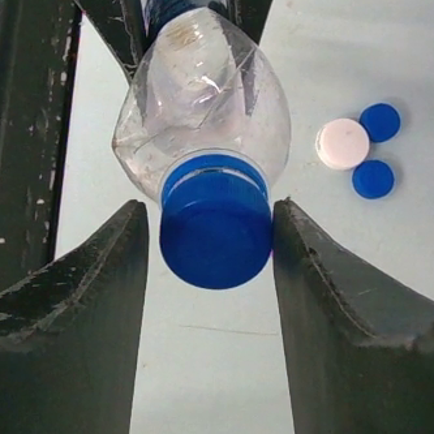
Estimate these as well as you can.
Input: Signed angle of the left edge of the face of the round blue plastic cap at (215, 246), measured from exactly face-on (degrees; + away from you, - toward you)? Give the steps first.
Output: Normal (right, down, forward): (0.06, 0.46, -0.89)
Result: -4
